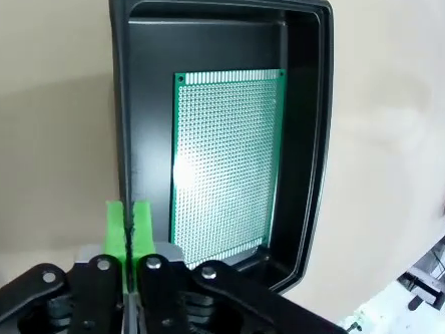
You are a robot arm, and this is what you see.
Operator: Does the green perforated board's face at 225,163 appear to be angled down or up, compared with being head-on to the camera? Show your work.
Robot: Normal (right, down, forward): x=0.55, y=0.36, z=-0.75
Result: down
